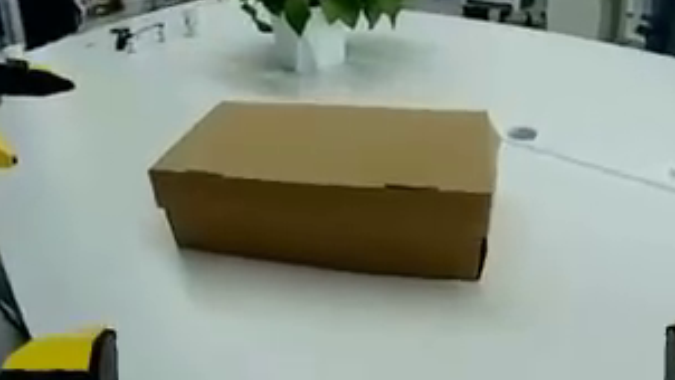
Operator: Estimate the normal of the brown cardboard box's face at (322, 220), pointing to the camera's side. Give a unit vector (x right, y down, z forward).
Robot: [-0.25, 0.56, -0.79]
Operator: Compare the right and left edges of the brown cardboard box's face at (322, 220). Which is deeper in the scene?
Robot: the left edge
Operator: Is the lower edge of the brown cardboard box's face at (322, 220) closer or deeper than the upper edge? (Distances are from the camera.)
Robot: deeper
